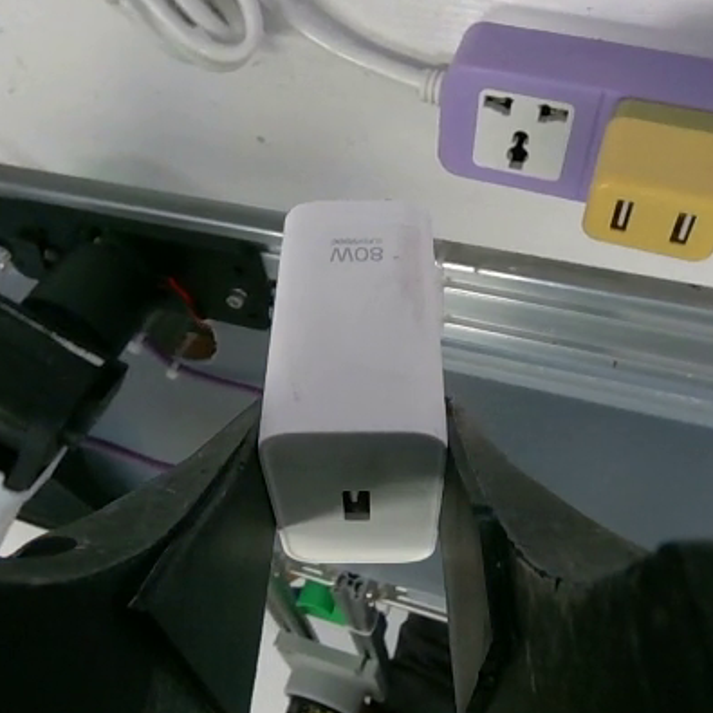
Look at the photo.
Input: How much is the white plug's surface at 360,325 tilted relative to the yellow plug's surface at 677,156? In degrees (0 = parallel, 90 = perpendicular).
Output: 1 degree
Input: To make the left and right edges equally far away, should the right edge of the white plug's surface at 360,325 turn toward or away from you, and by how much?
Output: Turn it 5 degrees away from me
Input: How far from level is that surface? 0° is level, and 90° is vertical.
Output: 87 degrees
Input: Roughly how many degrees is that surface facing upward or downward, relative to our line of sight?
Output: 37 degrees up
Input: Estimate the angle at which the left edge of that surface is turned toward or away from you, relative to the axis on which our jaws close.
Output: 2 degrees away
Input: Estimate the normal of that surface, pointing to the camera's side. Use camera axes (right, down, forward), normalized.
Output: (-0.07, -0.57, -0.82)
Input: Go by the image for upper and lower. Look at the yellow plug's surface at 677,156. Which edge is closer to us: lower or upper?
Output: Lower
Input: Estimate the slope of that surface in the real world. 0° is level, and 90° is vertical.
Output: 88 degrees
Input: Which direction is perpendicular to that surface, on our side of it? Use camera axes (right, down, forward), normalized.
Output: (-0.07, -0.58, -0.81)
